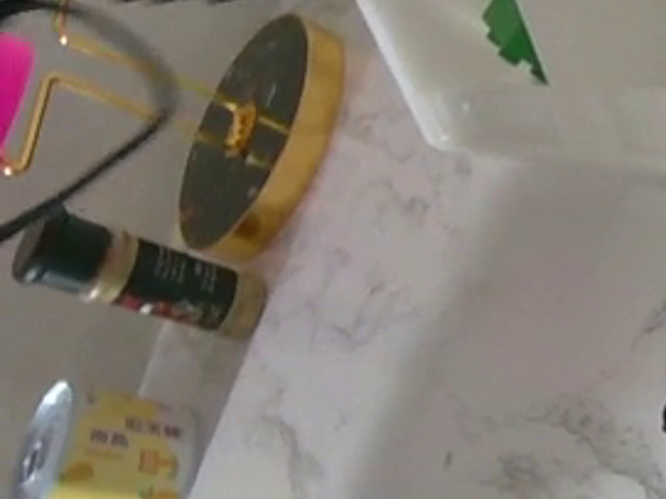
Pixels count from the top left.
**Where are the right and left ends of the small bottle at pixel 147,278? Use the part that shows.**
259,314 and 21,237

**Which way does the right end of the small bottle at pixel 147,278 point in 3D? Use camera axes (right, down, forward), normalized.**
x=0.85, y=0.36, z=0.38

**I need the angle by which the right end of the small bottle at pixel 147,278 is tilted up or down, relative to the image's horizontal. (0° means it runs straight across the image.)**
18° down.

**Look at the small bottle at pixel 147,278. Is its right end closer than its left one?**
Nope.

